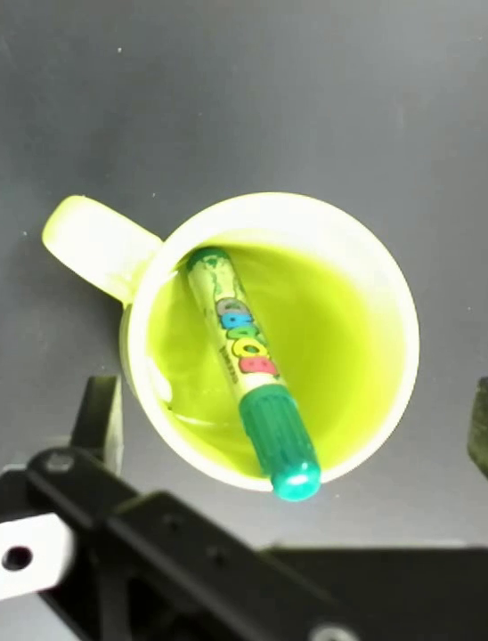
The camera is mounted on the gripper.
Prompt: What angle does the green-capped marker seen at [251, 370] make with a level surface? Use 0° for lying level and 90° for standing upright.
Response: 51 degrees

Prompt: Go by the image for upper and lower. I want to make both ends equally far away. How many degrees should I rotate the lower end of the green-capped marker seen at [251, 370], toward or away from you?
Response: Turn it away from me by 46 degrees

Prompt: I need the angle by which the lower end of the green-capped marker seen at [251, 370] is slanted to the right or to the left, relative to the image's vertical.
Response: To the right by 23 degrees

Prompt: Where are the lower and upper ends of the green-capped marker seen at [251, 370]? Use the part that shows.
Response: [306, 498] and [199, 248]

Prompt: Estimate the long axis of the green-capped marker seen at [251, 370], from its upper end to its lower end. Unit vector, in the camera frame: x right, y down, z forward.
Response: x=0.28, y=0.61, z=-0.74

